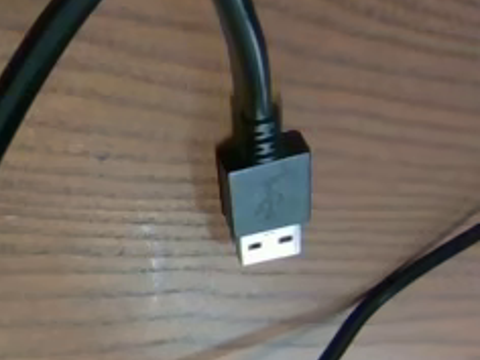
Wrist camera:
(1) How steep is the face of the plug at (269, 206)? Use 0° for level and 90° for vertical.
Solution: 18 deg
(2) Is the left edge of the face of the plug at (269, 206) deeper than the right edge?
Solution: No
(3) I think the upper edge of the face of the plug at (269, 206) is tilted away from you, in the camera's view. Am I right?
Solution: No
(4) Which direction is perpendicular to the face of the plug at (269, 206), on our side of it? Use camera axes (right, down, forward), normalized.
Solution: x=0.47, y=0.65, z=-0.59
